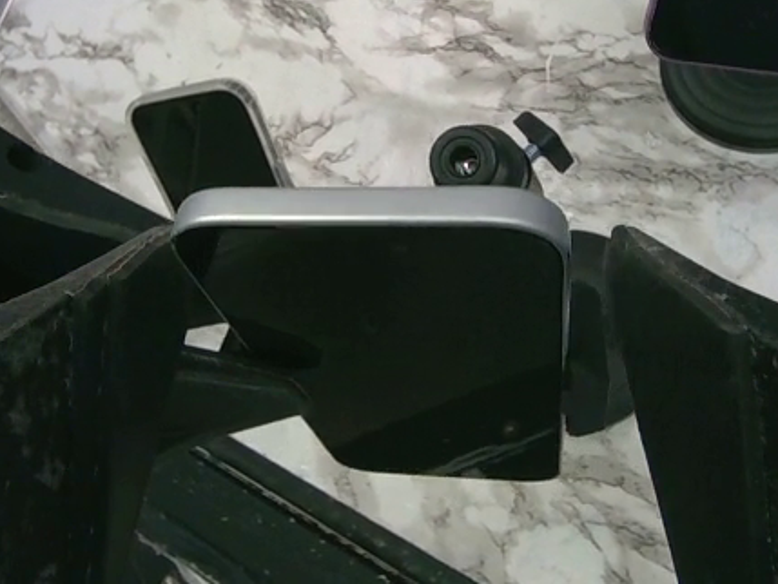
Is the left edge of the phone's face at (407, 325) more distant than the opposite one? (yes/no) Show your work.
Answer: Normal (right, down, forward): [-0.11, 0.85, -0.52]
Result: yes
